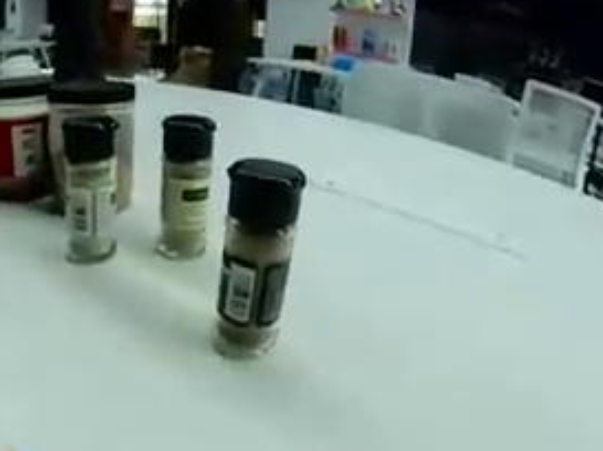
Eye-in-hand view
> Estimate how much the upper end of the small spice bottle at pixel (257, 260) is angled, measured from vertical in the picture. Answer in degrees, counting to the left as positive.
-7
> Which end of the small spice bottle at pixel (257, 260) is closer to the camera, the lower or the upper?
upper
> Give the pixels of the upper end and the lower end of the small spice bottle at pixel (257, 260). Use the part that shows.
(269, 160) and (243, 359)
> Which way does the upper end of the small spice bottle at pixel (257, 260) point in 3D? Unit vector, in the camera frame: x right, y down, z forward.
[0.15, -0.93, -0.34]
